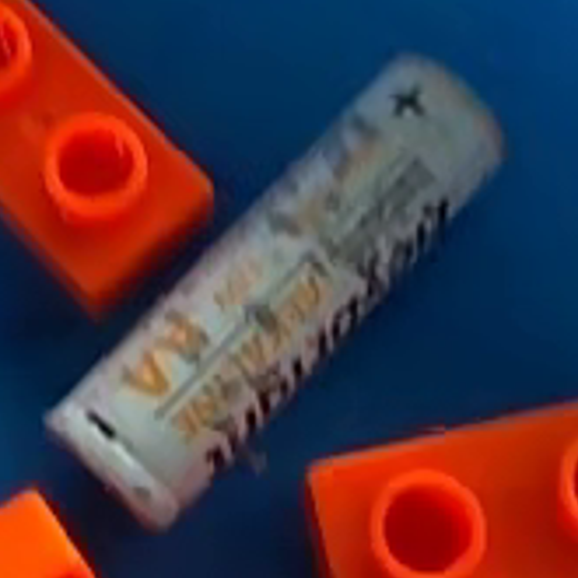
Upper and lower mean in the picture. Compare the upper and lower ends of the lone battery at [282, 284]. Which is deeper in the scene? Upper.
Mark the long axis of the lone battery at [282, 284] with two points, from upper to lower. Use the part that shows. [471, 88] and [95, 477]
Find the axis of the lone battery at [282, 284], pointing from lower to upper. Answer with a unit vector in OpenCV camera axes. (0.65, -0.68, 0.32)
